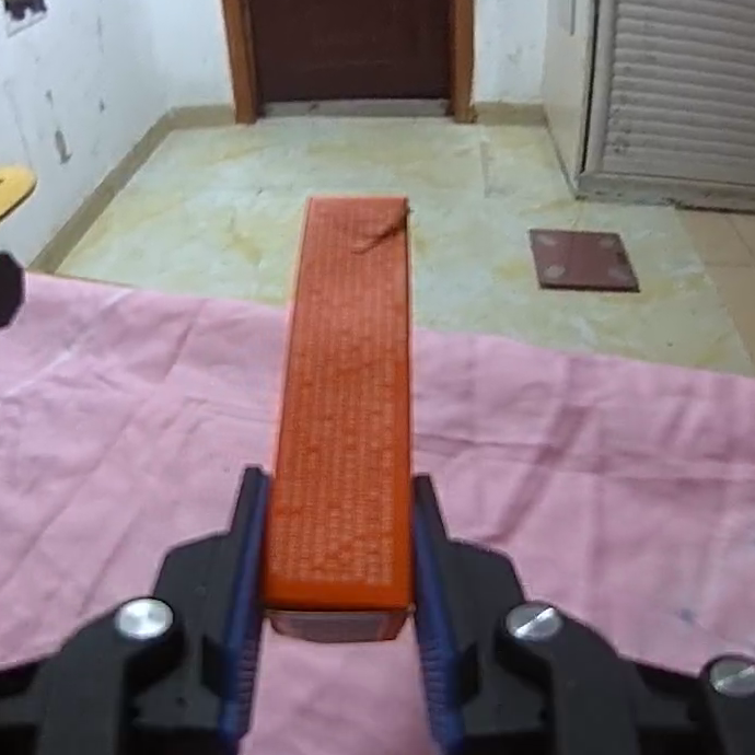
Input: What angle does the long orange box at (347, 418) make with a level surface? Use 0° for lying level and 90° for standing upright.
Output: 11 degrees
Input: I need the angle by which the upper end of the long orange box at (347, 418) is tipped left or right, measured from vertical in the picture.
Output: 4 degrees right
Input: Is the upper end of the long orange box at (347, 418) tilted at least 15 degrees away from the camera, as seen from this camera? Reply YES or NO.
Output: YES
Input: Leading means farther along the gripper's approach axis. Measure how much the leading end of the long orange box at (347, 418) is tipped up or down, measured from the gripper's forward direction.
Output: 38 degrees up
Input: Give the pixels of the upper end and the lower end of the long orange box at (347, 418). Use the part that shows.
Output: (360, 195) and (333, 640)
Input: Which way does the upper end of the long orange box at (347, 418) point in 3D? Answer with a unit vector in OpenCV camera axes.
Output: (0.03, -0.83, 0.56)
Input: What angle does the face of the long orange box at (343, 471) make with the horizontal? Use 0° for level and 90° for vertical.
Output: 10 degrees
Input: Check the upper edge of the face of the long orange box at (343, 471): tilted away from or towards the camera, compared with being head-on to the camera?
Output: away
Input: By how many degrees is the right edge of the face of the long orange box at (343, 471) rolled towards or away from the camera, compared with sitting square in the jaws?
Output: 3 degrees towards
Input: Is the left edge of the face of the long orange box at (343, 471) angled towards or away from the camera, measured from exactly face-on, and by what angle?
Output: 2 degrees away
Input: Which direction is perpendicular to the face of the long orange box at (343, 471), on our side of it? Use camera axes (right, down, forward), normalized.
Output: (0.01, -0.57, -0.82)
